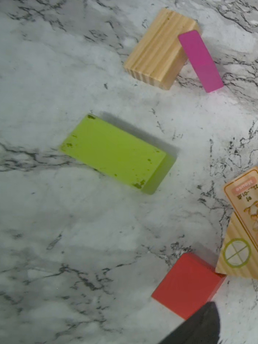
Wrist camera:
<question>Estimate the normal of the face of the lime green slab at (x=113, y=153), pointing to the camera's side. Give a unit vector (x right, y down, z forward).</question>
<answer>(-0.48, -0.25, -0.84)</answer>
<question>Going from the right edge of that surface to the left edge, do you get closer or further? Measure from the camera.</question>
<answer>Further</answer>
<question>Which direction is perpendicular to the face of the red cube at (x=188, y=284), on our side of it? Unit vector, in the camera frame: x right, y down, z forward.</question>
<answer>(-0.45, -0.26, -0.85)</answer>
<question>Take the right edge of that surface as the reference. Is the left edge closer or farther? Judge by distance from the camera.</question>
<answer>Farther</answer>
